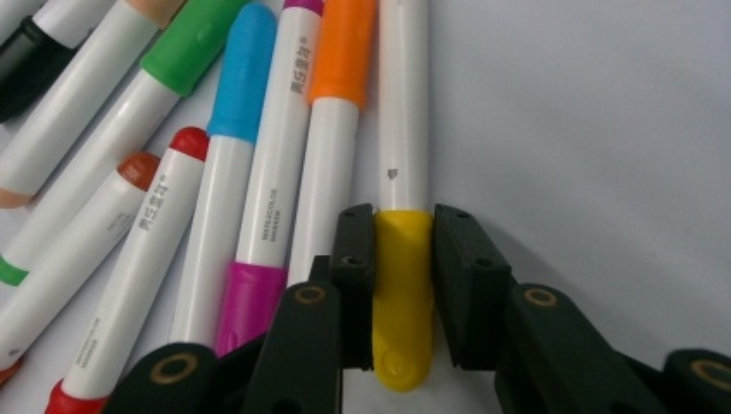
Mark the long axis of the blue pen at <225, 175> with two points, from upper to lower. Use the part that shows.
<259, 4> and <192, 346>
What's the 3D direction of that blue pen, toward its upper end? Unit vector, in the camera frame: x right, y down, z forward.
x=0.14, y=-0.98, z=0.13
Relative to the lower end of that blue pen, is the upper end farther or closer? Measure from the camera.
Farther.
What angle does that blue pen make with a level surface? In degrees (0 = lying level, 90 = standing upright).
1 degree.
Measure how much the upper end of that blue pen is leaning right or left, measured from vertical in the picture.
11 degrees right.
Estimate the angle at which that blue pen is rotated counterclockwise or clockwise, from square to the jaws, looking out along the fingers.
9 degrees clockwise.
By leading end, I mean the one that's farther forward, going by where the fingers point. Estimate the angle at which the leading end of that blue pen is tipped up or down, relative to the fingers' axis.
64 degrees up.
